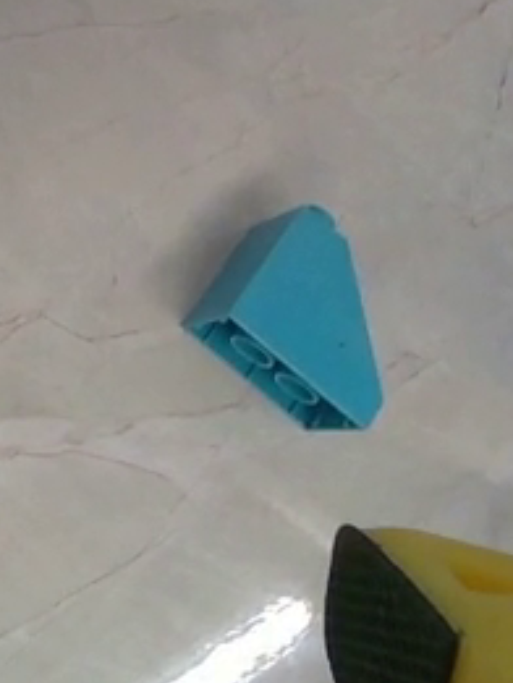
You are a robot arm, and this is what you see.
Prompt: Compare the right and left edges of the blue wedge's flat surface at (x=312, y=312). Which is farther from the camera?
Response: right

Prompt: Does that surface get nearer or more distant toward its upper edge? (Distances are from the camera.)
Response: more distant

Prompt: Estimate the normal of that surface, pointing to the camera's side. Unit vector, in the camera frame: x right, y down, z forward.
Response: [0.42, -0.14, -0.90]

